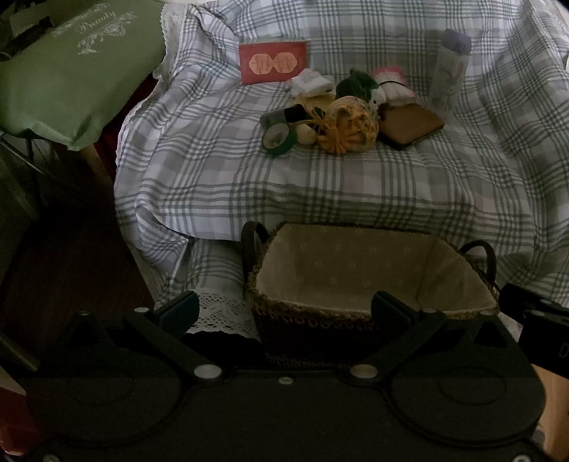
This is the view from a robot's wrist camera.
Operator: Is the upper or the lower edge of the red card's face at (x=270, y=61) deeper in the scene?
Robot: Lower.
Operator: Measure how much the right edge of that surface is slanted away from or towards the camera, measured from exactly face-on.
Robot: Away by 2 degrees.
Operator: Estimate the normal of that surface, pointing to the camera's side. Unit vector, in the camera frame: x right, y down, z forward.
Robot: [0.09, 0.75, -0.65]
